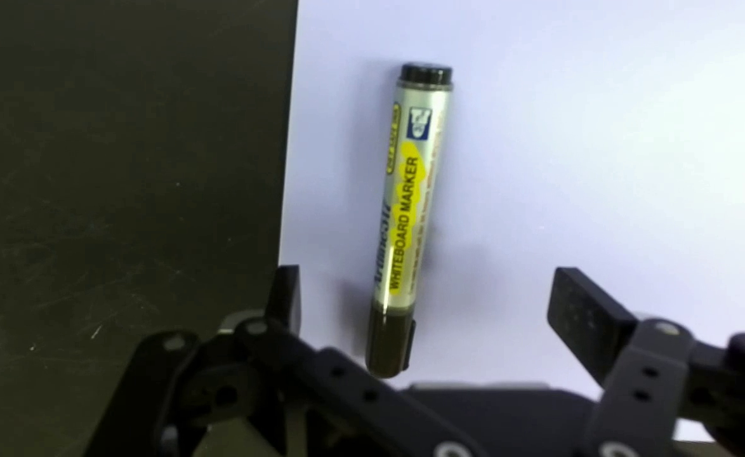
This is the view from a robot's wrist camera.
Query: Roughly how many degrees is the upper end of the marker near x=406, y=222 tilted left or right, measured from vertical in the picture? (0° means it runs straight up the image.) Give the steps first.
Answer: Ends: upper x=429, y=63; lower x=383, y=378
Result: right by 8°
